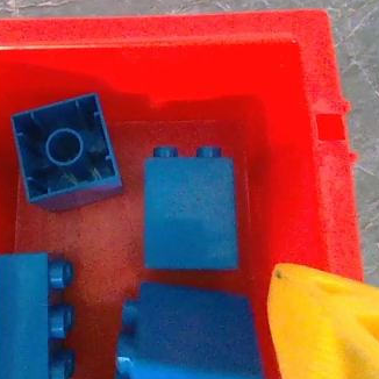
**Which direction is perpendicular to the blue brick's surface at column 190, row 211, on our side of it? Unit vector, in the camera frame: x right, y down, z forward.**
(0.09, -0.11, -0.99)

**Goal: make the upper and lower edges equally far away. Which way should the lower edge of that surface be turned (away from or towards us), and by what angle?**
Turn it away from us by 4 degrees

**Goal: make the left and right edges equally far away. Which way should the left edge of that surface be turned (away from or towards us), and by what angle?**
Turn it away from us by 6 degrees

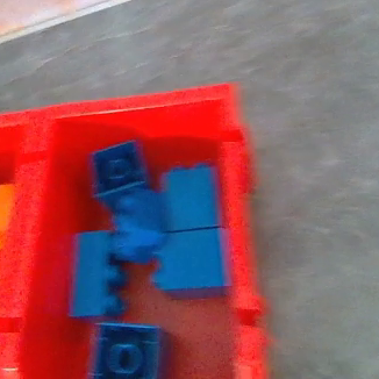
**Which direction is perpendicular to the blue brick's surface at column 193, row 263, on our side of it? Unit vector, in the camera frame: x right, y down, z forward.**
(-0.19, -0.36, -0.91)

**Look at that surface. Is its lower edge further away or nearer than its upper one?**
Nearer

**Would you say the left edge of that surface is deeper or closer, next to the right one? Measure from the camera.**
Deeper

